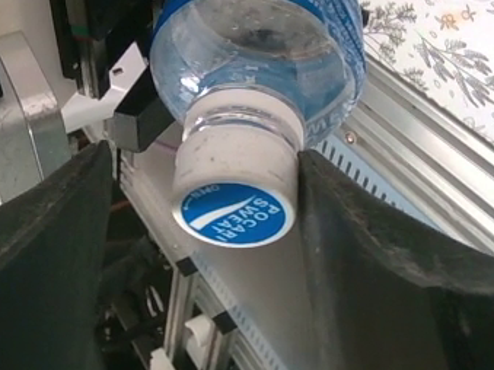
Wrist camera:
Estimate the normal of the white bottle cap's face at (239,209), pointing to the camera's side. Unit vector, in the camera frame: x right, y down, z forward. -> [-0.11, 0.73, -0.68]
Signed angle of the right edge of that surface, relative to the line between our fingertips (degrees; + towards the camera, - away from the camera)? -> 9
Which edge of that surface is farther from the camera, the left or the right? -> The left edge
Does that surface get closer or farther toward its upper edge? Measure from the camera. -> Closer
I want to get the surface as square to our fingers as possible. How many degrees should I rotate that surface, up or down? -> Turn it down by 13 degrees
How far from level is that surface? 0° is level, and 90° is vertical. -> 49 degrees
